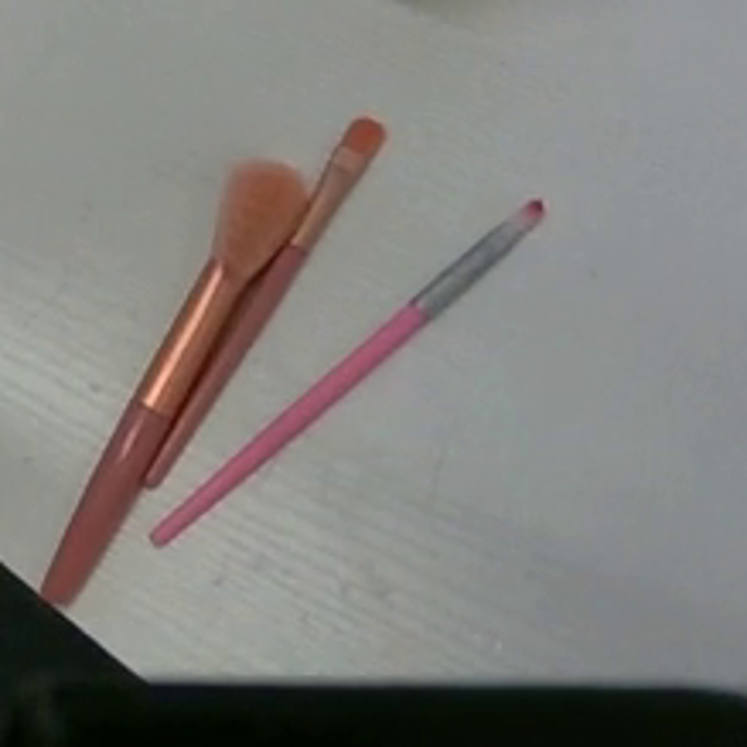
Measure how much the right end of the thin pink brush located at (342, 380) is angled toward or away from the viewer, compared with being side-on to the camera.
Away from the viewer by 13°
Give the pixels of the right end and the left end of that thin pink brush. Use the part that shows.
(543, 205) and (154, 543)
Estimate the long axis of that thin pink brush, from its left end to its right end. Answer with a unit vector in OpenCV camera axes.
(0.71, -0.66, 0.23)
